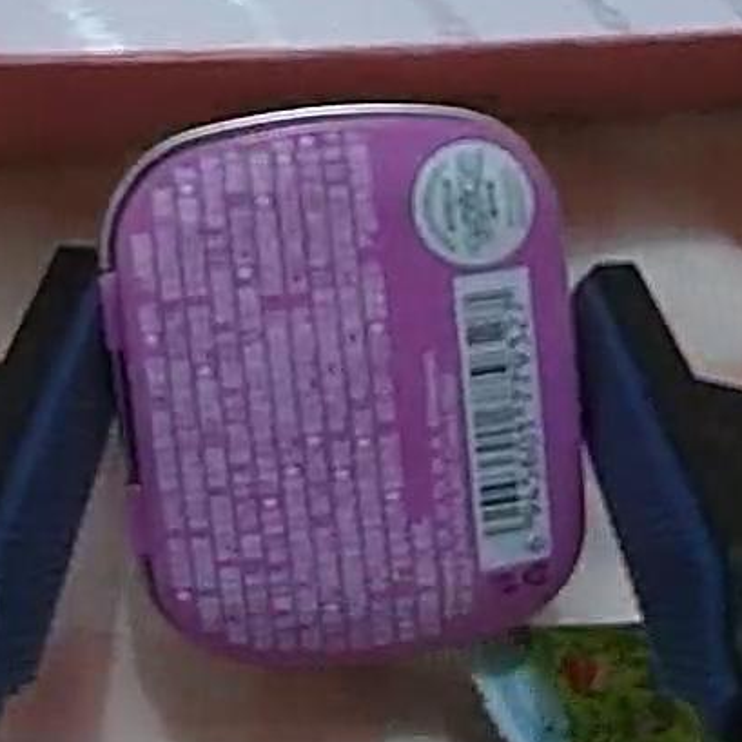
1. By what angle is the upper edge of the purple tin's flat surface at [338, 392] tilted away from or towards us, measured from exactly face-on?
7 deg towards
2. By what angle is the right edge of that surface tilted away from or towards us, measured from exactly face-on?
7 deg away
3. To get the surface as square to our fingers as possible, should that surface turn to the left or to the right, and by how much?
Turn it 6 deg left
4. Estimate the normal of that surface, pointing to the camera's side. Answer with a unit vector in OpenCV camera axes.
[0.14, 0.11, -0.98]
